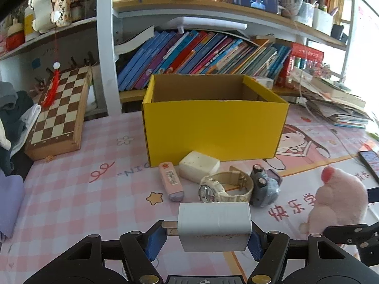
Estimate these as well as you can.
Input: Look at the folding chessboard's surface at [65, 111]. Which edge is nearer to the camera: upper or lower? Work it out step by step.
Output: Normal (right, down, forward): x=0.11, y=-0.55, z=-0.83
Result: Lower
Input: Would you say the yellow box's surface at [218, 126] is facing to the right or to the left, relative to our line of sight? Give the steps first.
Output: Normal (right, down, forward): x=0.12, y=0.54, z=-0.84
Result: Right
